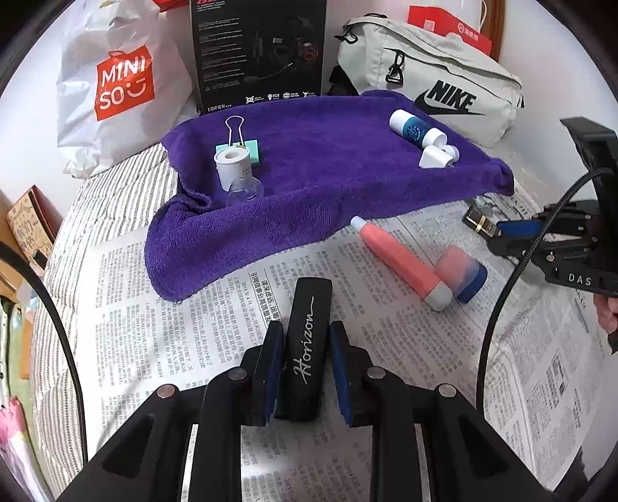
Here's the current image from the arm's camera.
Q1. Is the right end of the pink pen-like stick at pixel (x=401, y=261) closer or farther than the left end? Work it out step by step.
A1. Ends: right (x=447, y=305); left (x=352, y=219)
Axis, left to right (right, down, forward): [0.61, 0.62, -0.49]
Result: closer

